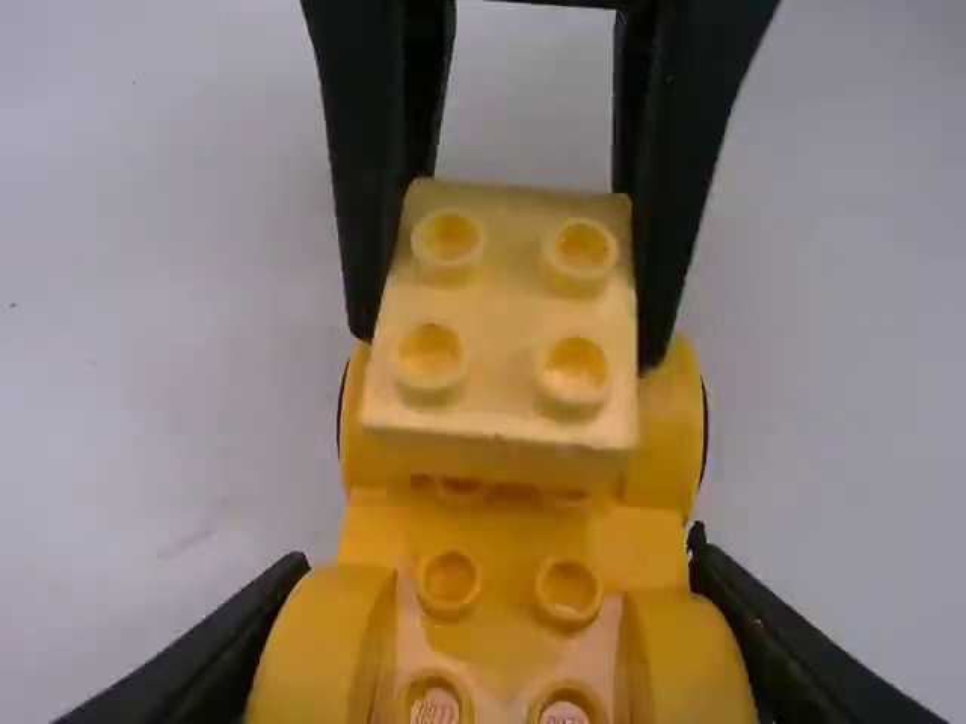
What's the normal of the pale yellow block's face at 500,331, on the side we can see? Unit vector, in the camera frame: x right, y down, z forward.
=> [-0.03, -0.41, -0.91]
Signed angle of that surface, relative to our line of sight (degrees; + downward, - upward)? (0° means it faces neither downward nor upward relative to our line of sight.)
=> -27
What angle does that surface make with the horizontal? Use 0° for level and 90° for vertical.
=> 14 degrees
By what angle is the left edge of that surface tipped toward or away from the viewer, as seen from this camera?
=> 0 degrees
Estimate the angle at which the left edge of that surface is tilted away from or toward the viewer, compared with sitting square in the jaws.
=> 0 degrees
